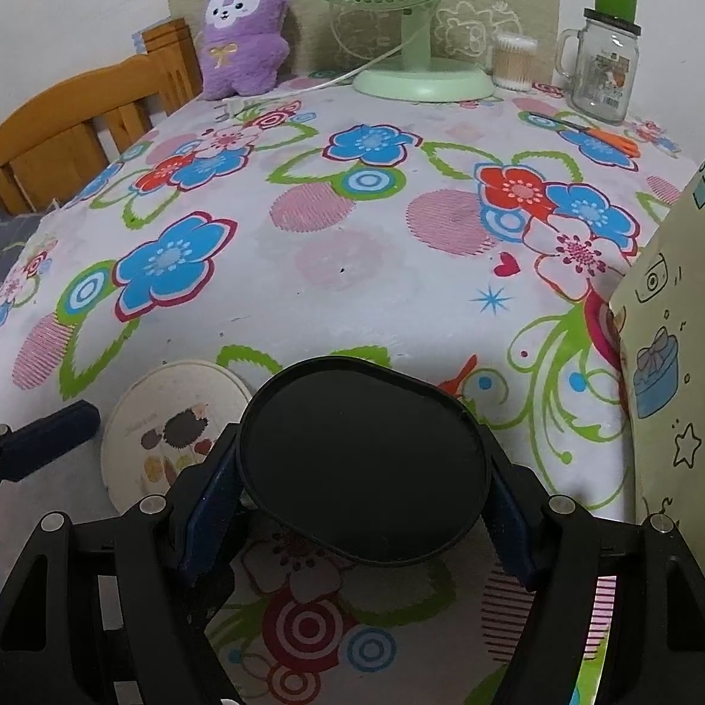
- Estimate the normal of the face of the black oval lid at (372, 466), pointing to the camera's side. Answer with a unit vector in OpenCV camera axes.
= (-0.12, -0.58, -0.80)
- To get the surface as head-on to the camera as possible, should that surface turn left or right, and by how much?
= turn it right by 4 degrees
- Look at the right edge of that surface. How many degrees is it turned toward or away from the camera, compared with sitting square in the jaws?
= toward by 7 degrees
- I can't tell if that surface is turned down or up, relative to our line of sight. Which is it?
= up
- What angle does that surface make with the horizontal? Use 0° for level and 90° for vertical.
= 3 degrees
